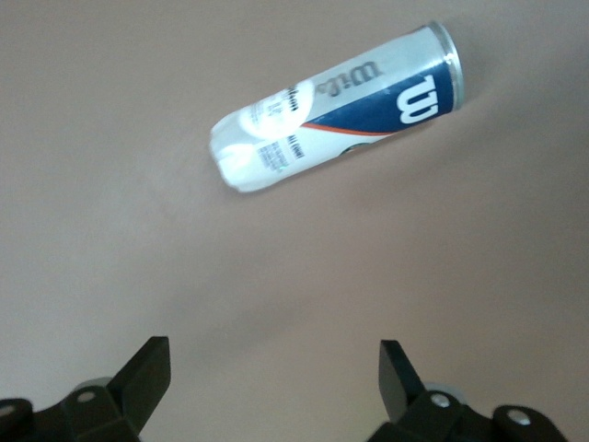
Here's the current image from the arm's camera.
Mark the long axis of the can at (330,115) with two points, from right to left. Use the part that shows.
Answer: (457,54) and (219,169)
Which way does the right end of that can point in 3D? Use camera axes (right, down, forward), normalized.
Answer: (0.90, -0.38, -0.22)
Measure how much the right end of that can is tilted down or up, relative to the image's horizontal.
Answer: 26° up
